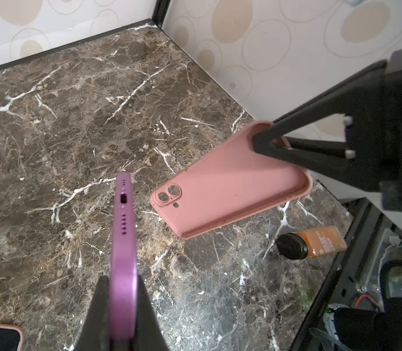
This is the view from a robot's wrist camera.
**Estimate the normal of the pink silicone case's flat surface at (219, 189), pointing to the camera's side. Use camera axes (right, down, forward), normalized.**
(-0.14, 0.46, -0.88)

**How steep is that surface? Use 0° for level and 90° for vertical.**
66°.

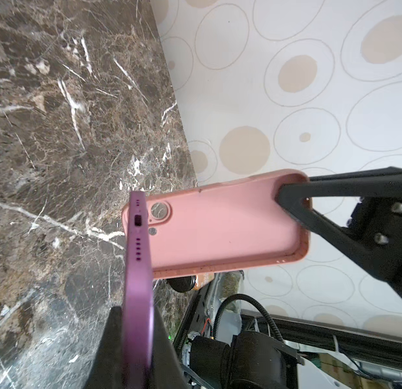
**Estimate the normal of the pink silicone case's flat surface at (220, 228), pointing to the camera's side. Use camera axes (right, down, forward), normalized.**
(0.22, 0.36, -0.91)

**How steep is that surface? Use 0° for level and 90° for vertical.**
61°.

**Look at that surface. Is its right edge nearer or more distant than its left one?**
More distant.

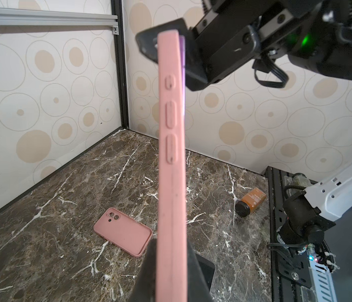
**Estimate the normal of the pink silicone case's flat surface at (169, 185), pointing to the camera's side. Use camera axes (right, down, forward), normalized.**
(-0.05, -0.25, -0.97)

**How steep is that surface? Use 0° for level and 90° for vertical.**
40°.

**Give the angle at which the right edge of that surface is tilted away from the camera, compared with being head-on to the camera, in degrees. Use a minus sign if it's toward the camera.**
-5

